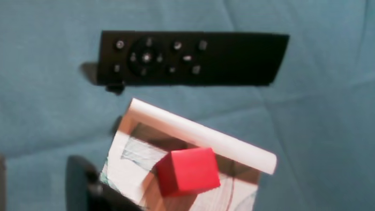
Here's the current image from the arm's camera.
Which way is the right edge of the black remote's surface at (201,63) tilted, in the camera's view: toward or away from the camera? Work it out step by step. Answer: Normal (right, down, forward): [0.43, 0.27, -0.86]
Result: away from the camera
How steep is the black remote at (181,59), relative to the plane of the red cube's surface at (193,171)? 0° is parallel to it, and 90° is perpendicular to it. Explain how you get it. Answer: Ends: left (98,58); right (281,61)
Axis, right to left (right, down, forward): [-0.89, -0.07, -0.45]
Other normal: [0.39, -0.36, -0.85]
Result: 3°
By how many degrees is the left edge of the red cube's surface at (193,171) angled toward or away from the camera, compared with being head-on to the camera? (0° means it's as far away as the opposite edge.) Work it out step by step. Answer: Normal (right, down, forward): [0.39, -0.36, -0.85]
Result: toward the camera by 26°
